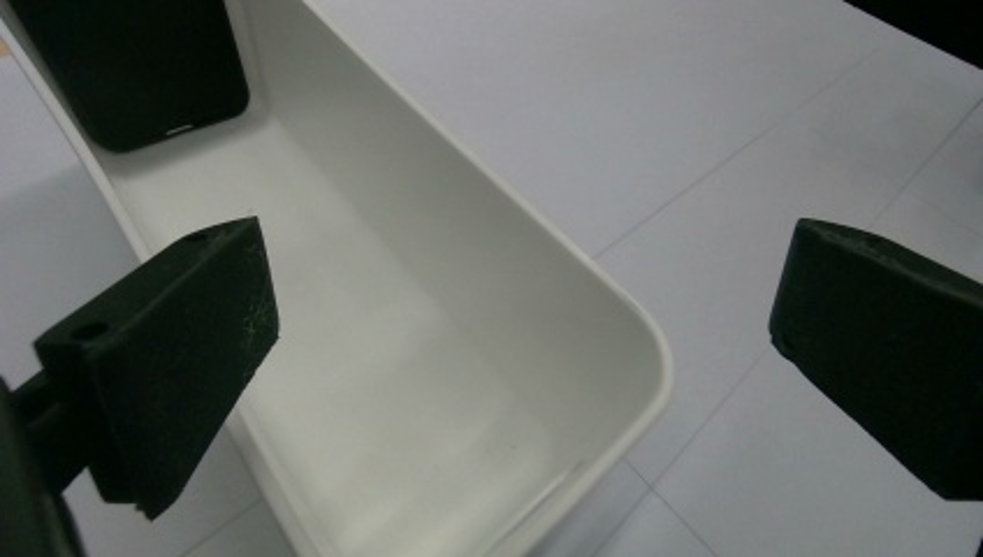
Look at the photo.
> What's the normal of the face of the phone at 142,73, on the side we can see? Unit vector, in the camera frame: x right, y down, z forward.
(0.66, 0.63, -0.40)
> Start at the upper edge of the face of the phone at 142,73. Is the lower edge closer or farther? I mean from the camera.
Farther.
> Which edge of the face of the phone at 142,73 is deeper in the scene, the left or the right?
Right.
